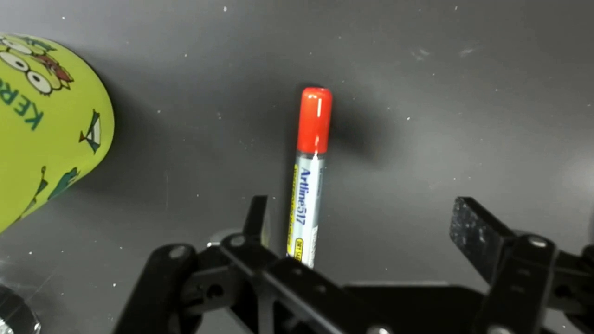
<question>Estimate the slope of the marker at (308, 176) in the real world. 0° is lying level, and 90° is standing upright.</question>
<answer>1°</answer>
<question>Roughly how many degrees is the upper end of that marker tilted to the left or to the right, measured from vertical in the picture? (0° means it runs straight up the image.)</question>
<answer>to the right by 6°</answer>
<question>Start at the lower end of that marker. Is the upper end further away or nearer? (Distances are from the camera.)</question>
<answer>nearer</answer>
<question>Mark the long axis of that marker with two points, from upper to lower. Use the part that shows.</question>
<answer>(317, 87) and (298, 266)</answer>
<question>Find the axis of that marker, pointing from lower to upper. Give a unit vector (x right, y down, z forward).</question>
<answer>(0.09, -0.95, -0.30)</answer>
